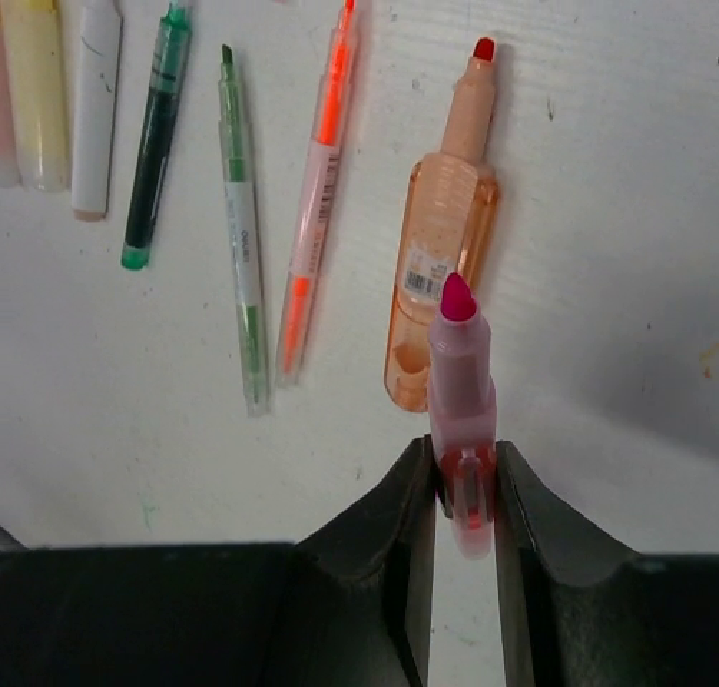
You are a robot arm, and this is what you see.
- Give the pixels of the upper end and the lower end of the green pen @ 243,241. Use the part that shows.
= 228,46 and 258,415
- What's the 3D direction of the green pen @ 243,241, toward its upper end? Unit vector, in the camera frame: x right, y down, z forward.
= x=0.00, y=-0.92, z=-0.40
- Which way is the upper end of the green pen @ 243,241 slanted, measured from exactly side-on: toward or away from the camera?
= toward
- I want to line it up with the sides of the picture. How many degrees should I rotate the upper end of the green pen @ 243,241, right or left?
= turn it 5 degrees right
